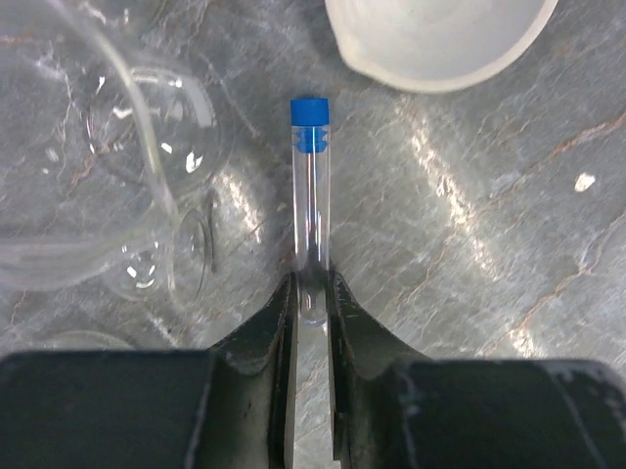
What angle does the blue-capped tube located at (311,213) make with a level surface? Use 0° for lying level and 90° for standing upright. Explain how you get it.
Ends: lower (312,325); upper (310,98)
Axis, upper to lower (right, down, forward): [0.01, 0.94, 0.35]
Up: [-0.01, 0.30, -0.96]
Result: 3 deg.
